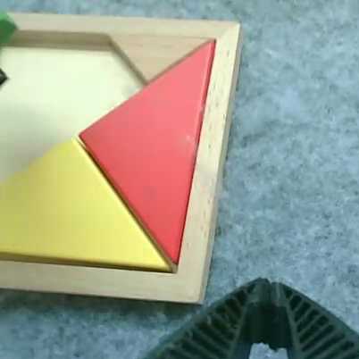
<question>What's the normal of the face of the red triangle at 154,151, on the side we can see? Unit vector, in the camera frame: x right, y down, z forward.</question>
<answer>x=-0.28, y=-0.36, z=-0.89</answer>
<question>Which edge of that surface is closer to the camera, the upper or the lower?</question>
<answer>Lower.</answer>
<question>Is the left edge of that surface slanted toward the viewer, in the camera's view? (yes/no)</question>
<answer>No.</answer>
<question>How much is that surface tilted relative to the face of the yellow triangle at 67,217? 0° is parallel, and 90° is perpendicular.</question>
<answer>1°.</answer>
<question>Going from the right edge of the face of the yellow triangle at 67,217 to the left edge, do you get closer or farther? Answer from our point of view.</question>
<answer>Farther.</answer>
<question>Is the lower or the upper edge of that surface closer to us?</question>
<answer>Lower.</answer>
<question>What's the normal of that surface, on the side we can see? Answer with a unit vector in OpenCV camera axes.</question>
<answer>x=-0.29, y=-0.35, z=-0.89</answer>
